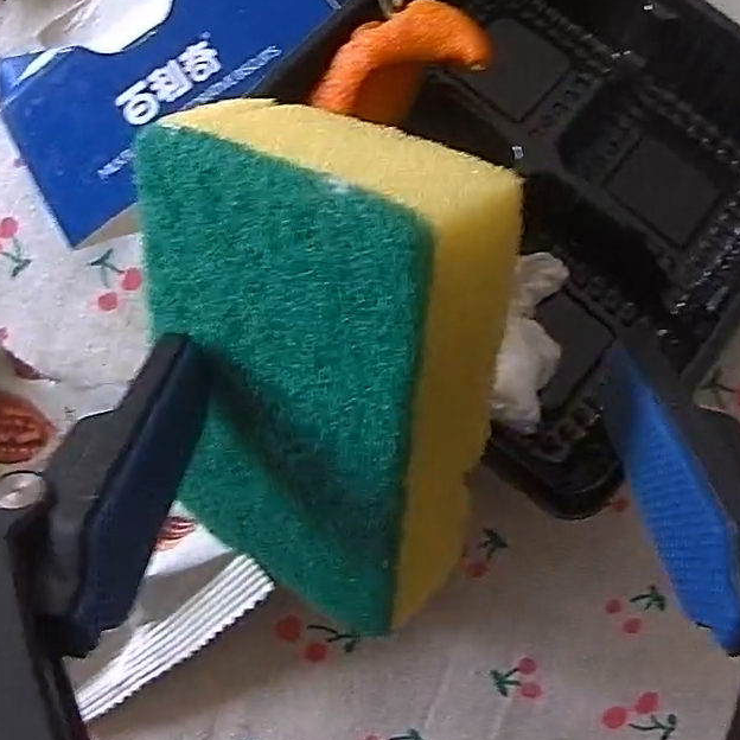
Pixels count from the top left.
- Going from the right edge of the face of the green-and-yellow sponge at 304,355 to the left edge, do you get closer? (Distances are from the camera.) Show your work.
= Normal (right, down, forward): (-0.55, 0.44, -0.71)
Result: no
